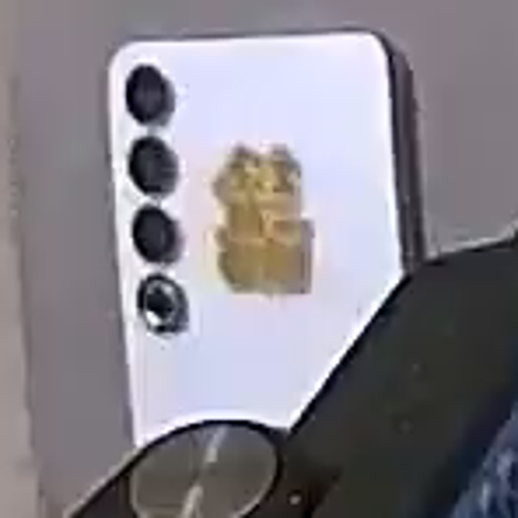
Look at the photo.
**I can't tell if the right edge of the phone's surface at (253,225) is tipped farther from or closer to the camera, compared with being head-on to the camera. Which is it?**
Closer.

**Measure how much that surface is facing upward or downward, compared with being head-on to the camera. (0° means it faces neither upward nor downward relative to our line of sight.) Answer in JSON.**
{"direction": "up", "degrees": 2}

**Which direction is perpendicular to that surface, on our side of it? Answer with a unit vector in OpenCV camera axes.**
[-0.54, -0.01, -0.84]

